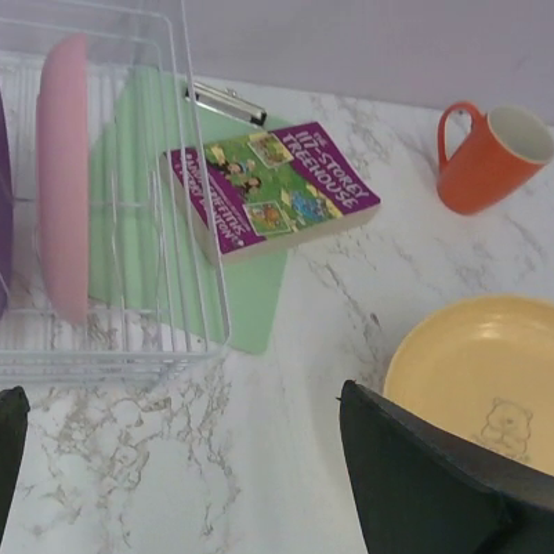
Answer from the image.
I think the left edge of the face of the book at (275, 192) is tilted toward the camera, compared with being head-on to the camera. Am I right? yes
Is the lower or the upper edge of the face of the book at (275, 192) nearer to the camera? the lower edge
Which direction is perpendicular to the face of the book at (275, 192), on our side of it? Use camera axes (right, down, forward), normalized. x=0.35, y=-0.54, z=-0.77
